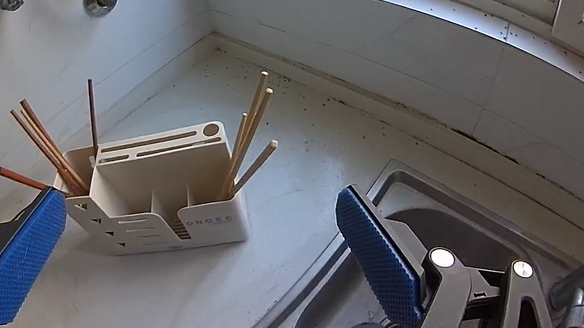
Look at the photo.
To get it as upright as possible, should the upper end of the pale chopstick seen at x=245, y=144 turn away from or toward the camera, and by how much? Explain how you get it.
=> Ends: upper x=269, y=88; lower x=219, y=199
Axis, lower to upper (right, down, forward): x=0.42, y=-0.76, z=-0.50
Up: x=-0.06, y=-0.57, z=-0.82
Result: Turn it 12 degrees toward the camera
